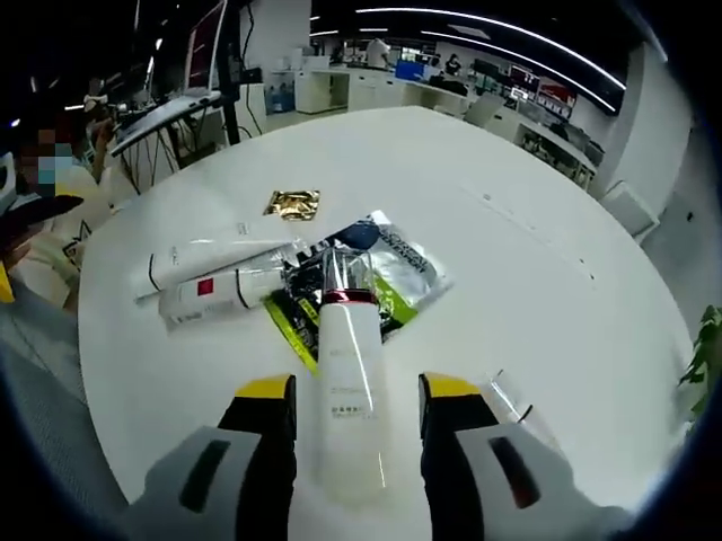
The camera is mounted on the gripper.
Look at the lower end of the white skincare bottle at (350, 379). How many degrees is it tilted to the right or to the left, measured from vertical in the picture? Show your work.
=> Ends: lower (354, 505); upper (349, 248)
Result: Right by 1°.
